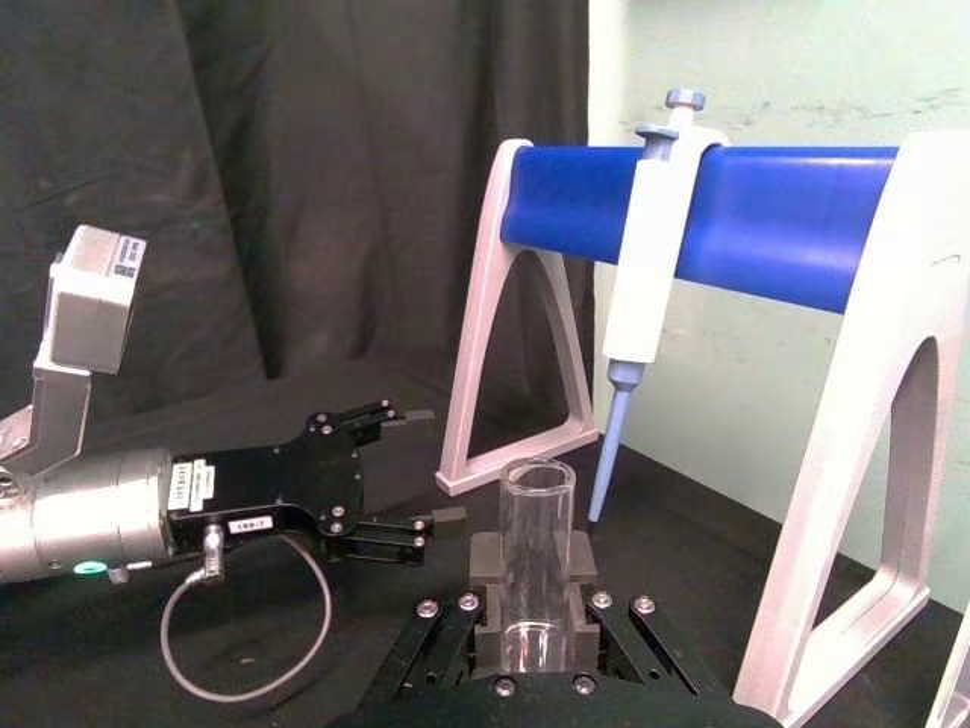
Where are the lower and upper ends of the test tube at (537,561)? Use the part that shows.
(532,674) and (541,458)
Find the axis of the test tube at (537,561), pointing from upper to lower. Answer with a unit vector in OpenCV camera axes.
(-0.03, 1.00, 0.07)
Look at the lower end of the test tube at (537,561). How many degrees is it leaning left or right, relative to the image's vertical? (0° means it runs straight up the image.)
2 degrees left
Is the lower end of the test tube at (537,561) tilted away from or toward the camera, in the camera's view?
away
